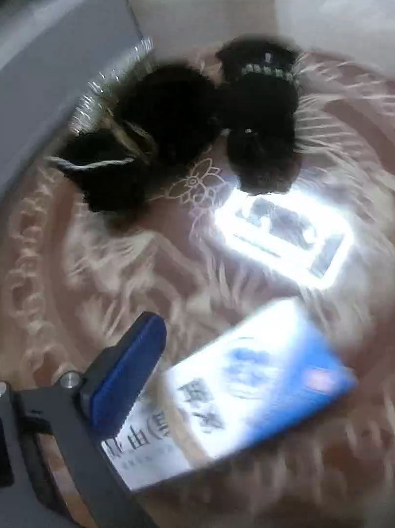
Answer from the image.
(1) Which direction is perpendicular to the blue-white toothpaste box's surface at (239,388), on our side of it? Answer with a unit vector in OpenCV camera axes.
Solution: [-0.34, -0.37, -0.86]
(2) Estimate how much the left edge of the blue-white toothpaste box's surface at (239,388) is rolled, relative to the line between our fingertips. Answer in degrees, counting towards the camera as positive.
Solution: -4
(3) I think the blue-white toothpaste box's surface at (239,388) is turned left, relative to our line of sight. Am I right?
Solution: yep
